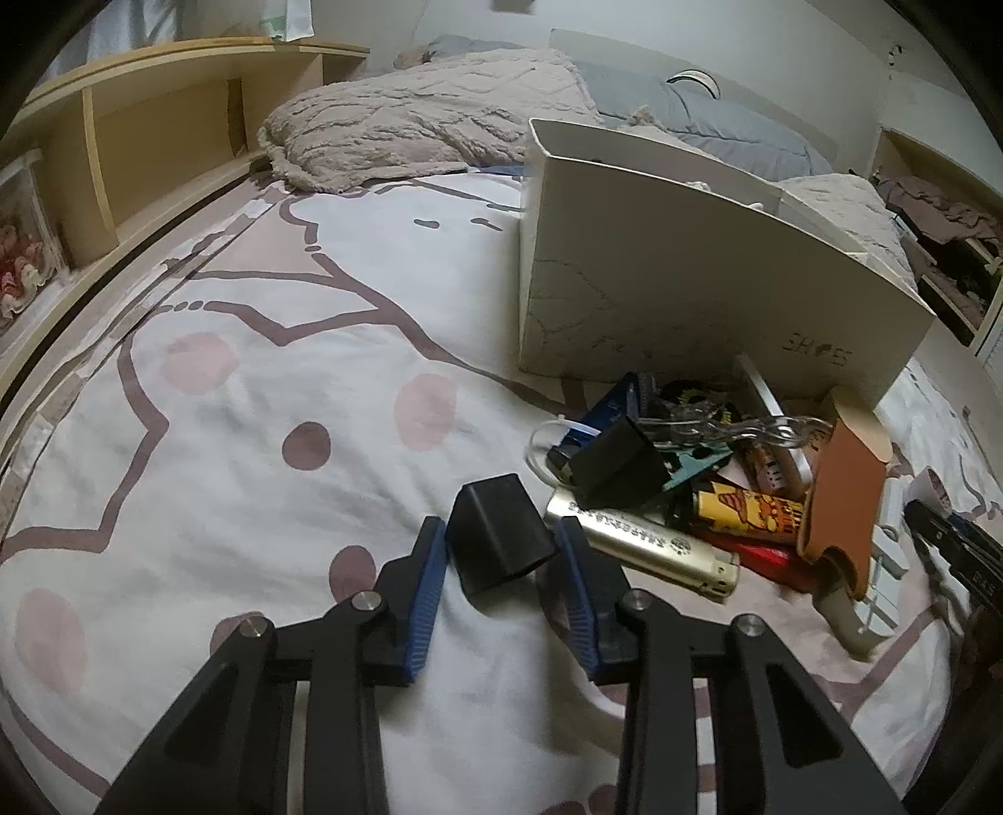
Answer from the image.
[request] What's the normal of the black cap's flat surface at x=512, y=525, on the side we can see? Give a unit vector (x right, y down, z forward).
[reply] x=0.23, y=-0.70, z=-0.67
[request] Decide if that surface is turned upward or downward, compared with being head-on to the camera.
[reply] up
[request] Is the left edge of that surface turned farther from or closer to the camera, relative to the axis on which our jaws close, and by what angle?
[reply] closer by 12°
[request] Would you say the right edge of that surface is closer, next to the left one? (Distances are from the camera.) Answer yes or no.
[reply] no
